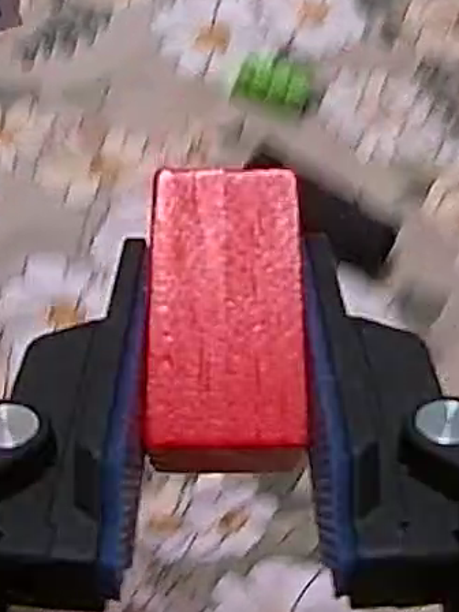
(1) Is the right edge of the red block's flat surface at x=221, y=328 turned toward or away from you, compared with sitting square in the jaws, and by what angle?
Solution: 1 deg away.
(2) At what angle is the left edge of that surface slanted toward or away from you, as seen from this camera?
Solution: 1 deg toward.
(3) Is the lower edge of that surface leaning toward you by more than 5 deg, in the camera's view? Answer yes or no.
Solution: Yes.
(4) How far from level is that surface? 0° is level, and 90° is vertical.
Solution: 16 deg.
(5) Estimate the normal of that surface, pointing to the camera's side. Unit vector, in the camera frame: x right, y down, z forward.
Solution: x=0.02, y=-0.30, z=-0.95
